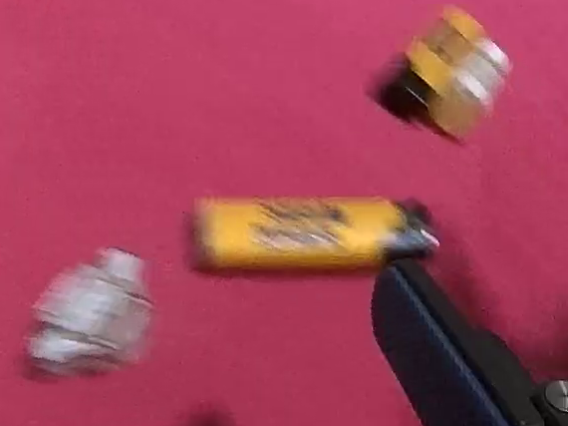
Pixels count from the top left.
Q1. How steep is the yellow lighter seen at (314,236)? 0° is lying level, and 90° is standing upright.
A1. 1°

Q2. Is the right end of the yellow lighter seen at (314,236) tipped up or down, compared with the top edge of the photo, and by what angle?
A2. Up by 1°

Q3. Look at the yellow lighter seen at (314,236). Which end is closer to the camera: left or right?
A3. Left

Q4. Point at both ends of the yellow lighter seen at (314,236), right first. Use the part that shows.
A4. (437,231) and (191,238)

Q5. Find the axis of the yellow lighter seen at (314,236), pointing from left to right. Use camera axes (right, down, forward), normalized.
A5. (0.97, 0.00, 0.26)

